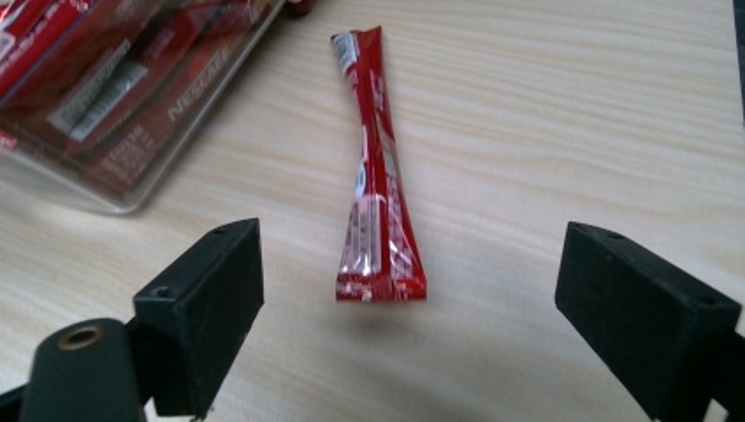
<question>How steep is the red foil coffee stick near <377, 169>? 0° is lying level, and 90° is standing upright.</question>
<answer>4 degrees.</answer>
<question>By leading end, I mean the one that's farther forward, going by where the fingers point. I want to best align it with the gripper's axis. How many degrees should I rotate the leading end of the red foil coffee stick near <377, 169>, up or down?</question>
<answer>Turn it down by 39 degrees.</answer>
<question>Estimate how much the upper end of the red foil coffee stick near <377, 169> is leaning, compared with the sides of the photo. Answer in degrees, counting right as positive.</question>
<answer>-5</answer>
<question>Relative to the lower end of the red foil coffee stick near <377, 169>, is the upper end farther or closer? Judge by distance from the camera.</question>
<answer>Farther.</answer>
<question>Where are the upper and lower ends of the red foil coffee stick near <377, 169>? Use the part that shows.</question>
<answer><363, 28> and <389, 301></answer>
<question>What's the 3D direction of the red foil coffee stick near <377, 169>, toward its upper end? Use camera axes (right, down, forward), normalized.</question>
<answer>[-0.07, -0.84, 0.54]</answer>
